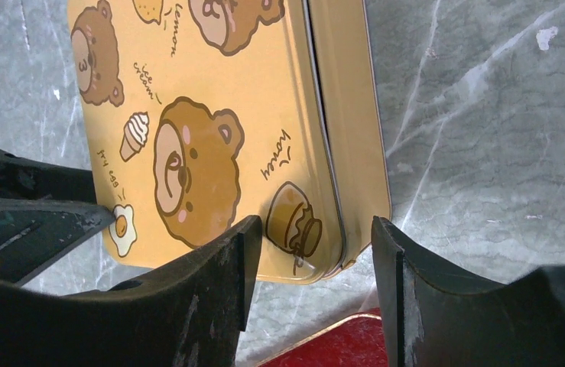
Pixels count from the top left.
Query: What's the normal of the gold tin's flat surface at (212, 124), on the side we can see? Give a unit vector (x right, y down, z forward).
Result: (-0.63, 0.14, -0.77)
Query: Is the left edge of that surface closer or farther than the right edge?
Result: farther
